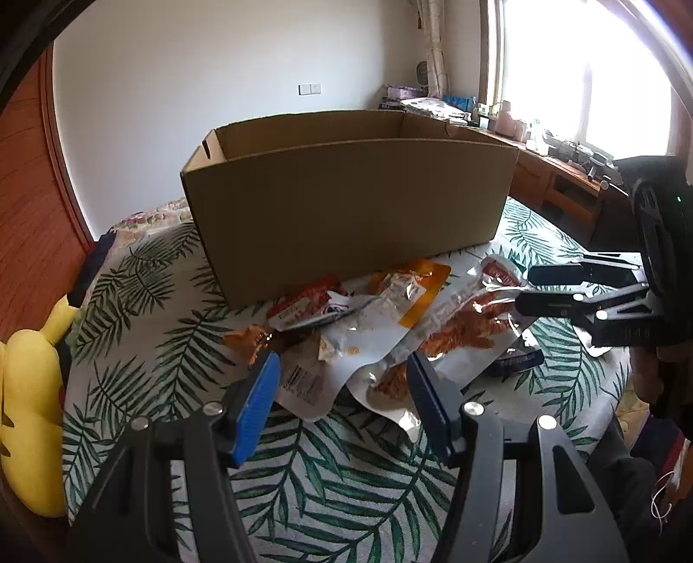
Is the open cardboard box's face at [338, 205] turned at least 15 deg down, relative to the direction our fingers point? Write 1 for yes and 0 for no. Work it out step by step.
Normal (right, down, forward): x=0.37, y=0.65, z=-0.66
Fingers: x=-0.02, y=-0.24, z=0.97
Result: 1

